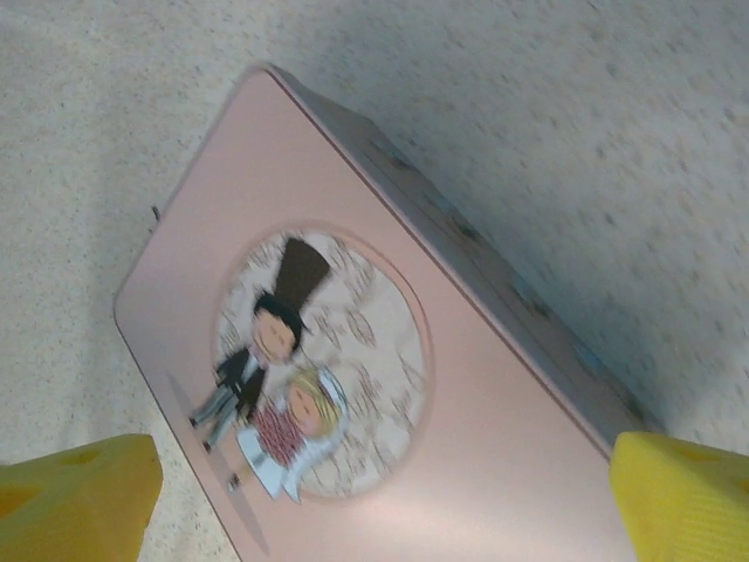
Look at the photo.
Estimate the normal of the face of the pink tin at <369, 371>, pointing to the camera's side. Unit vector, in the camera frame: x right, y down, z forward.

(-0.53, 0.03, -0.85)

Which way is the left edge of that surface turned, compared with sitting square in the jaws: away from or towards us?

Away.

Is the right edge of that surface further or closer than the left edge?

Closer.

